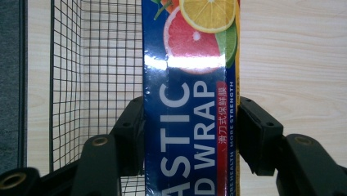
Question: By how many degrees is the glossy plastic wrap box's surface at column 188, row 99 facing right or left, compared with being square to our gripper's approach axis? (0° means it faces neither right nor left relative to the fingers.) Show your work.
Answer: Normal (right, down, forward): (0.02, -0.03, -1.00)
Fingers: (0.00, -0.30, 0.95)
Result: 1° right.

